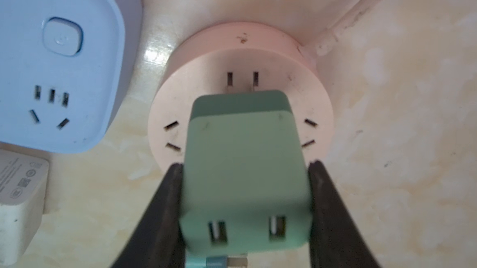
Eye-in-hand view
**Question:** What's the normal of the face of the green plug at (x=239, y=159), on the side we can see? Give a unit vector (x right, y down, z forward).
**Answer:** [-0.03, -0.64, -0.77]

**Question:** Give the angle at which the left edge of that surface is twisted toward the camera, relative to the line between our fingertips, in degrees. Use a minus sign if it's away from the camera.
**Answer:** -1

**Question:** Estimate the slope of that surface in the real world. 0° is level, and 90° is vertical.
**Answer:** 83°

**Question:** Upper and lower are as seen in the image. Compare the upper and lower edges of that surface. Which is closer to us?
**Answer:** The lower edge

